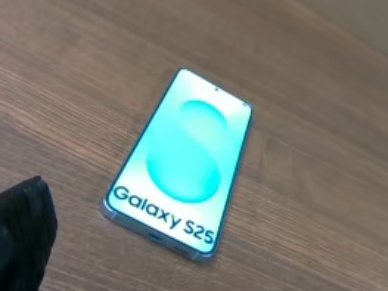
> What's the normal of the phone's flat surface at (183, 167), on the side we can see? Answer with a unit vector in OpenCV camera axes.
[0.44, -0.60, -0.67]
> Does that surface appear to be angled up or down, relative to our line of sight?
Up.
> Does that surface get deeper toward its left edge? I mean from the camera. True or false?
False.
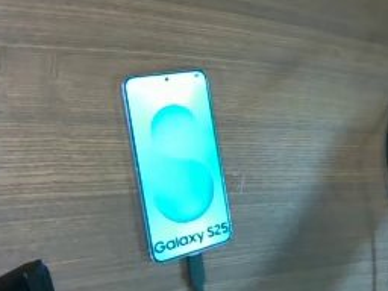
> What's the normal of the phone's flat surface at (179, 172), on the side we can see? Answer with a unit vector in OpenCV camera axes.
[0.37, -0.01, -0.93]
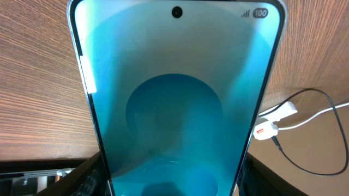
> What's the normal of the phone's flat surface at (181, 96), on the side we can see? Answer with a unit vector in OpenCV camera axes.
[0.02, 0.43, -0.90]
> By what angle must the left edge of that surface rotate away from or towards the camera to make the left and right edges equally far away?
Turn it 3° away from the camera.
